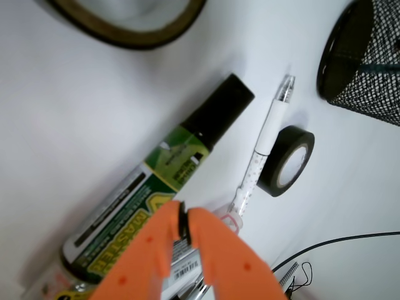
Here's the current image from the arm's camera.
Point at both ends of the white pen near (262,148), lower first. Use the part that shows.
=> (235,215) and (292,76)
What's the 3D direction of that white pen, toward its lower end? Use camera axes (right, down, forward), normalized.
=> [-0.24, 0.89, 0.39]
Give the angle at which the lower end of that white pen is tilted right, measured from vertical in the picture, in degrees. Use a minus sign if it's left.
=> -22
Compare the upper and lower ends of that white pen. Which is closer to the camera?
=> upper
